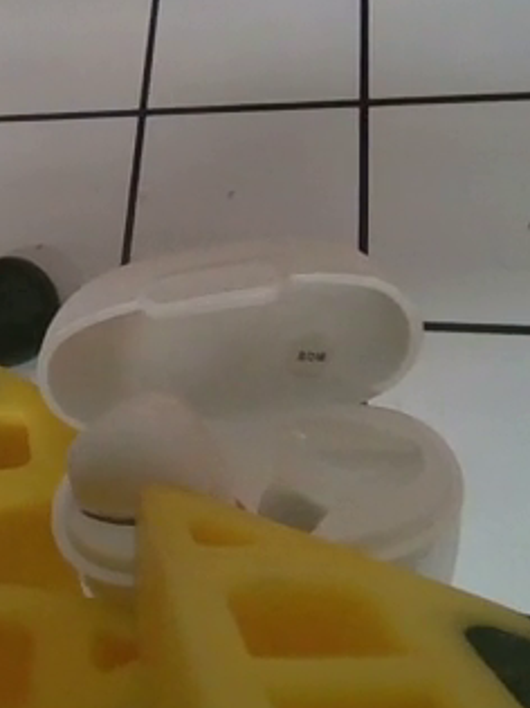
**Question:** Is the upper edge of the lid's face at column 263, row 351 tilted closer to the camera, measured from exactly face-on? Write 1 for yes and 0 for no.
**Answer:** 1

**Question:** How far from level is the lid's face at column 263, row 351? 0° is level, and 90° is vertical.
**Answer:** 60°

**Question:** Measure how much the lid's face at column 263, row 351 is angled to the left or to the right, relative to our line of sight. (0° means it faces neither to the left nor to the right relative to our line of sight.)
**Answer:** right by 8°

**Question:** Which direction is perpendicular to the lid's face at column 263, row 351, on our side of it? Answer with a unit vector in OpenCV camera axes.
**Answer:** [0.10, 0.69, -0.72]

